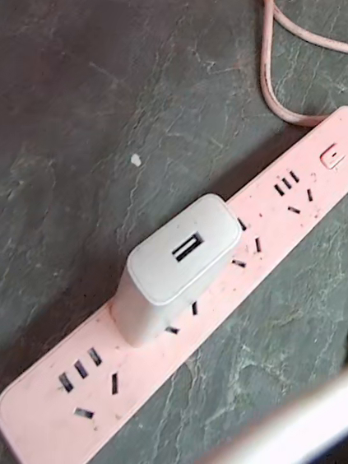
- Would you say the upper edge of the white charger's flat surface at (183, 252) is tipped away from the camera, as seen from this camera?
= yep
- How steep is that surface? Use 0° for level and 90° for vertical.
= 0 degrees
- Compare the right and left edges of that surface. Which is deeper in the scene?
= right
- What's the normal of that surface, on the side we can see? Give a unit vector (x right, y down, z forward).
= [0.14, -0.34, -0.93]
